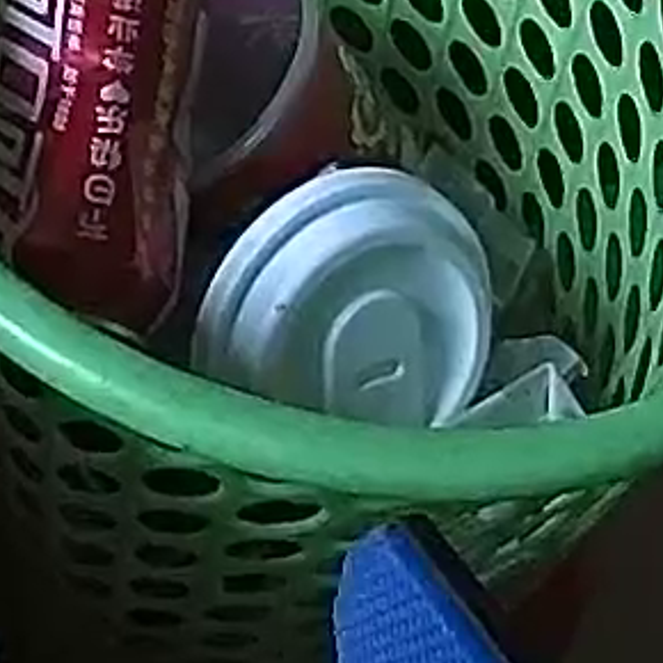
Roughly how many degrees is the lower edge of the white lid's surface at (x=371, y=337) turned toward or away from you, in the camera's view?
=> 4° away
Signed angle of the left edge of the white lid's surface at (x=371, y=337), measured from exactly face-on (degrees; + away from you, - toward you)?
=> -34
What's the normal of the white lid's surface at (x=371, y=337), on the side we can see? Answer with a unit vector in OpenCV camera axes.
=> (0.53, 0.06, -0.84)
